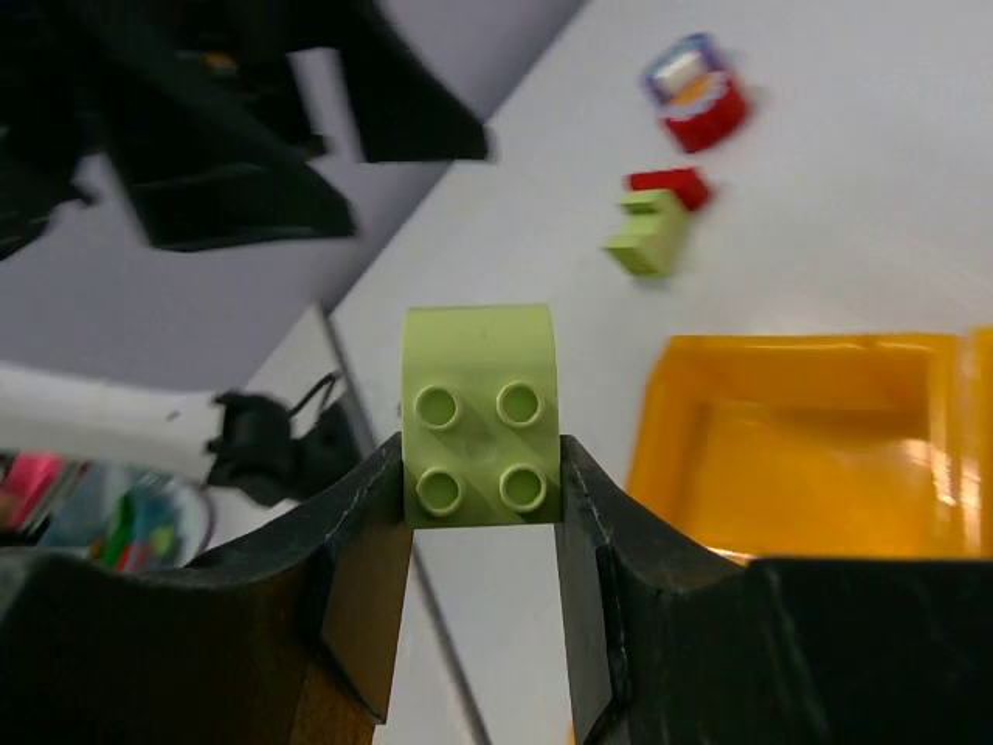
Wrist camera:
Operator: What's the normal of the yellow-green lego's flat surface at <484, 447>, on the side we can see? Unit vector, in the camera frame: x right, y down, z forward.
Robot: (0.03, -0.13, -0.99)
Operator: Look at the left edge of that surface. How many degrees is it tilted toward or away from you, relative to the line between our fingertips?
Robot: Toward by 4°
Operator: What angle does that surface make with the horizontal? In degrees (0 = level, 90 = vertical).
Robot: 47°
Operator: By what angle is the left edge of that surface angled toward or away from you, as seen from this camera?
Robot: Toward by 1°
